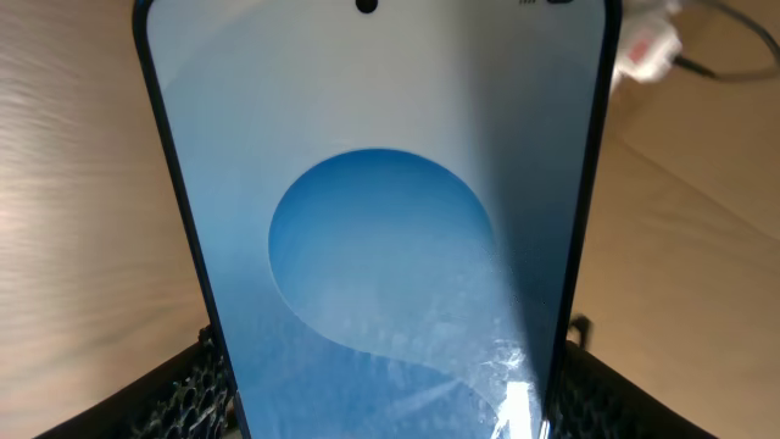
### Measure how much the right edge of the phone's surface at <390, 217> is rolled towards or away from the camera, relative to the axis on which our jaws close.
1 degree towards the camera

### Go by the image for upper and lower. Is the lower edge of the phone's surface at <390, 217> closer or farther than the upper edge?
farther

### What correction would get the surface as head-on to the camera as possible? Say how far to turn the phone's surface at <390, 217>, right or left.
turn it 2 degrees right

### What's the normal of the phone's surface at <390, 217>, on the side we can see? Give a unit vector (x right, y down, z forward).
x=-0.03, y=0.35, z=-0.94

